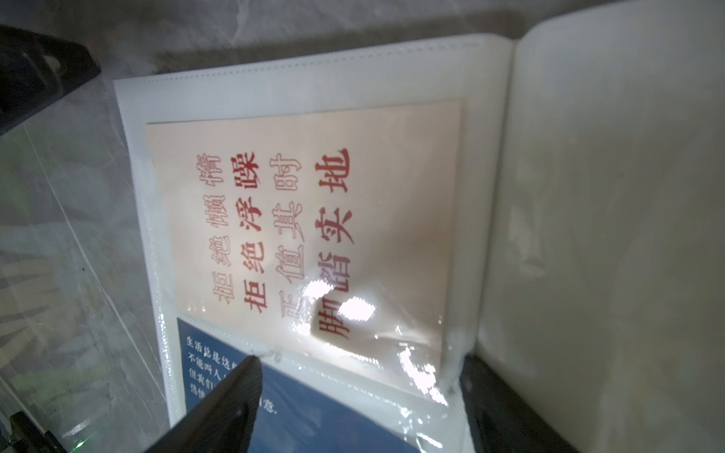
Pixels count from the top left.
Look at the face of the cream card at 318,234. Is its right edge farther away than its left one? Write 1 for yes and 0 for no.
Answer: 0
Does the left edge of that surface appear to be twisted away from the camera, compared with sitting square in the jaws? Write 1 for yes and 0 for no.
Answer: 1
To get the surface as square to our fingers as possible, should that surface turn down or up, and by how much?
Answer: turn it 11 degrees down
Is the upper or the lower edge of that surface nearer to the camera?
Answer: the upper edge
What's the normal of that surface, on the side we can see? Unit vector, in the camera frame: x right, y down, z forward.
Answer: (-0.36, 0.25, -0.90)
